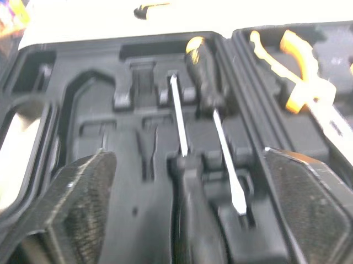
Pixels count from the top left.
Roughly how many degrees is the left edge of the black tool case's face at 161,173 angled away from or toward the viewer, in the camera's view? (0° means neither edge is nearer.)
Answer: Away by 6°
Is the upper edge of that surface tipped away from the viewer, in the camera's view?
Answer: Yep
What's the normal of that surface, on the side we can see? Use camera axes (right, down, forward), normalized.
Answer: x=-0.04, y=-0.53, z=-0.85
